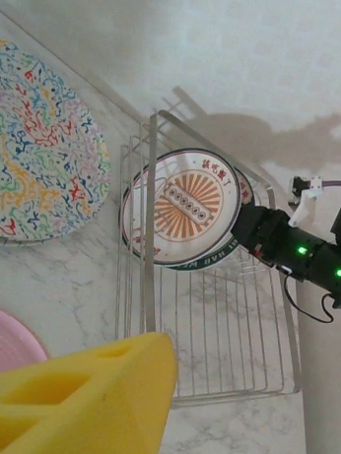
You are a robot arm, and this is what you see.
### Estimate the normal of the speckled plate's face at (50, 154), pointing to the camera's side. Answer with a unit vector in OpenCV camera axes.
x=0.69, y=-0.33, z=-0.64

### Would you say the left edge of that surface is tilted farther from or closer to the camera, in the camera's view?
closer to the camera

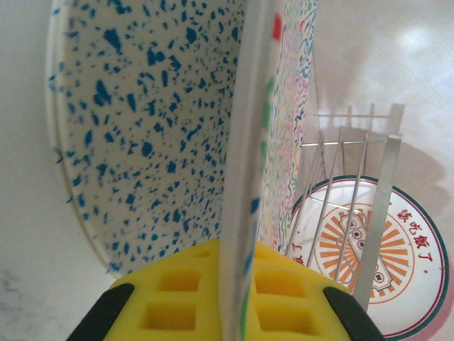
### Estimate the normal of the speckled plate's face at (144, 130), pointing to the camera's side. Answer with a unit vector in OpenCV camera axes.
x=0.86, y=0.18, z=-0.47

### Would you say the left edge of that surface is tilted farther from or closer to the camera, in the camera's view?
closer to the camera

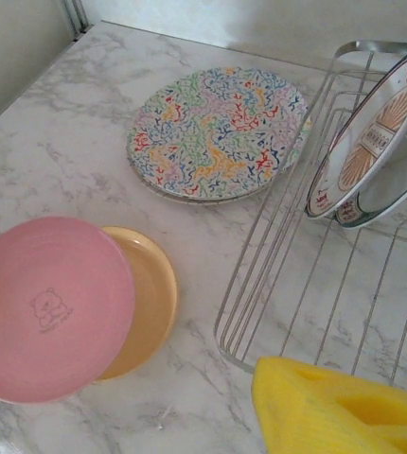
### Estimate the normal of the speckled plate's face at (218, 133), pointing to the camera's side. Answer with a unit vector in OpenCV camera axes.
x=-0.07, y=-0.51, z=-0.86

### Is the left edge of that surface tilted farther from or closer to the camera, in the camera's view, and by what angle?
farther from the camera by 5 degrees

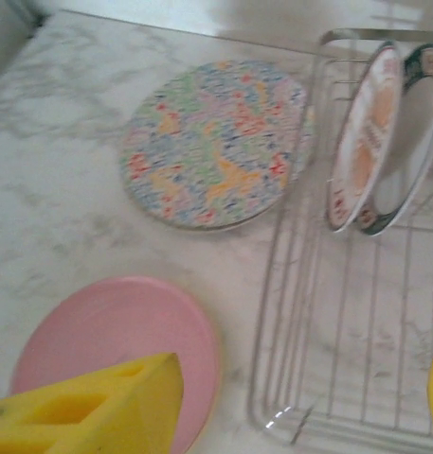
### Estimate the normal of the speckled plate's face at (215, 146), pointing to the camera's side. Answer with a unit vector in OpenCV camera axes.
x=-0.30, y=-0.40, z=-0.86

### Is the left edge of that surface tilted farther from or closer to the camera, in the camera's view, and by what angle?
farther from the camera by 21 degrees

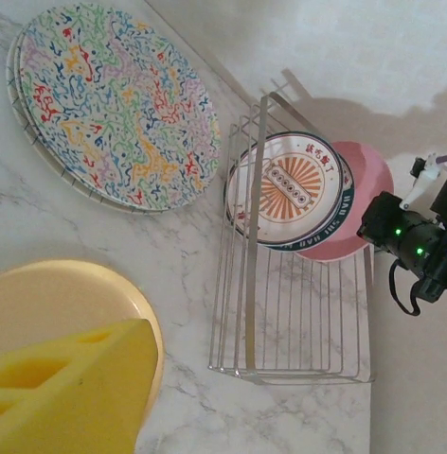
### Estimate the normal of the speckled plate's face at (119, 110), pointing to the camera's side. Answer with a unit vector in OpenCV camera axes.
x=0.69, y=-0.21, z=-0.70

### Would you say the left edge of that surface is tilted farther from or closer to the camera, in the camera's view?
closer to the camera

